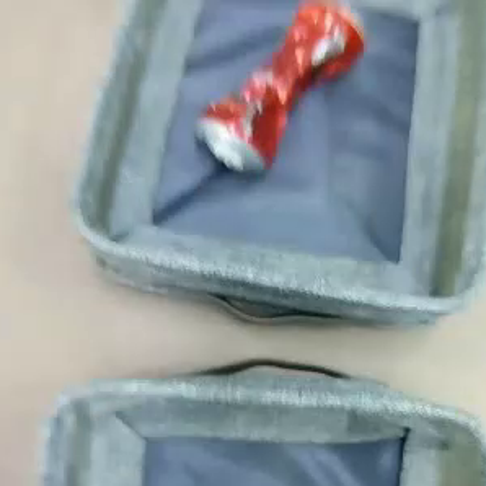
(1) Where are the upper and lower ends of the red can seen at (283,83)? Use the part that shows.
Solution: (353,13) and (216,157)
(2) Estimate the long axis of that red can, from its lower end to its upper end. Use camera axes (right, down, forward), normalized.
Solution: [0.58, -0.75, 0.31]
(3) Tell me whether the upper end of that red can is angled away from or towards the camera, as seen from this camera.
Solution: away
